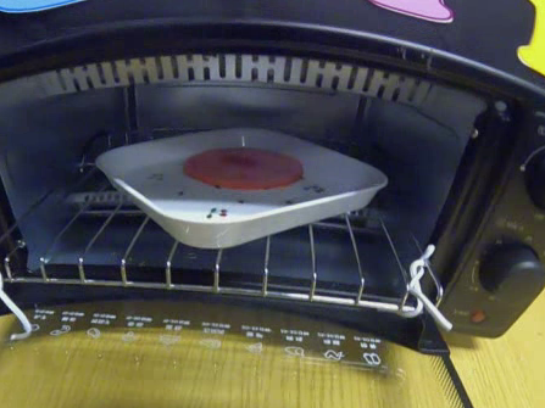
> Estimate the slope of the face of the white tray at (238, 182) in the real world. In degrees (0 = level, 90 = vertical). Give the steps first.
Normal (right, down, forward): (0.11, -0.84, -0.53)
Up: (0.06, -0.88, -0.46)
Result: 5 degrees
